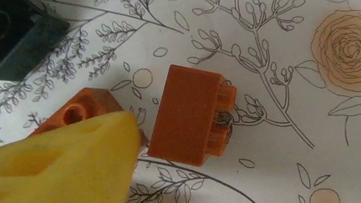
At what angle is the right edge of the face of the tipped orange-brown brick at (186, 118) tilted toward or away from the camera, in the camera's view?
11° toward the camera.

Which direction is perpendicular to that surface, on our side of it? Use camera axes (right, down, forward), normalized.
(-0.21, 0.00, -0.98)

